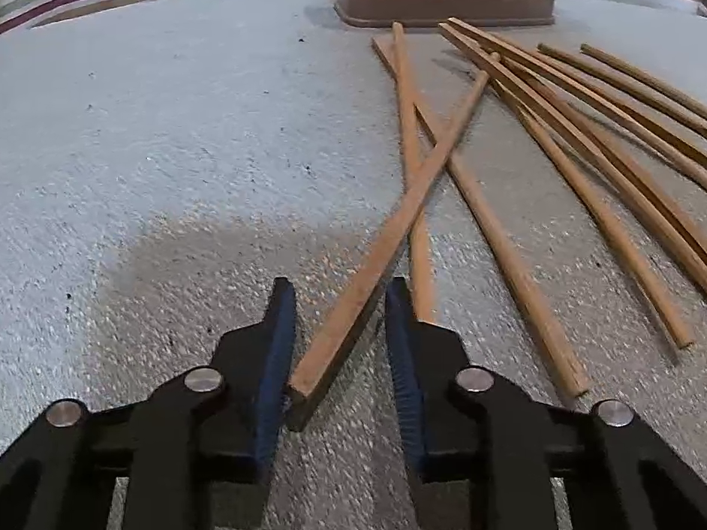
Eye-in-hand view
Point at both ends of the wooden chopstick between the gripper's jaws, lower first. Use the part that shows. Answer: (281, 420) and (483, 72)
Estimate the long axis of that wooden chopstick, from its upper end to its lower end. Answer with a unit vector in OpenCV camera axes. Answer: [-0.43, 0.67, -0.61]
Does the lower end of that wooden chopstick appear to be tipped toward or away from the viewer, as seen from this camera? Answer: toward
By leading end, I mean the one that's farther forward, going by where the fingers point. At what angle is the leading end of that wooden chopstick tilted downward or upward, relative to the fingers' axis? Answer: up by 23°
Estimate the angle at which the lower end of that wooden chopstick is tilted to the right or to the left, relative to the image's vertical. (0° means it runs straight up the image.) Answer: left by 30°
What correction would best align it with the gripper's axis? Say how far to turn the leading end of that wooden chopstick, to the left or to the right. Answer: turn it left by 29°
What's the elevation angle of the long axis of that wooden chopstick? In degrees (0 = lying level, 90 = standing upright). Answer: 1°
